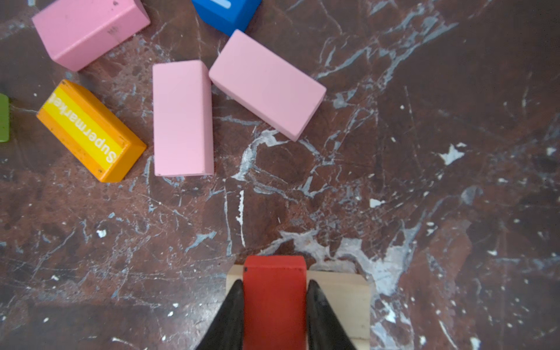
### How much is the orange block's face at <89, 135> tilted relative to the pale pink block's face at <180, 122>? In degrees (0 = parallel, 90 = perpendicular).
0°.

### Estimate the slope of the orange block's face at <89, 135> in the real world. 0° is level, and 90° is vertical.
0°.

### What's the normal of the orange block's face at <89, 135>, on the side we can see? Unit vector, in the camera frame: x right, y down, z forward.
(-0.04, -0.04, -1.00)

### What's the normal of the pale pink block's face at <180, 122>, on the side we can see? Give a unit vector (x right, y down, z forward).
(-0.04, -0.04, -1.00)

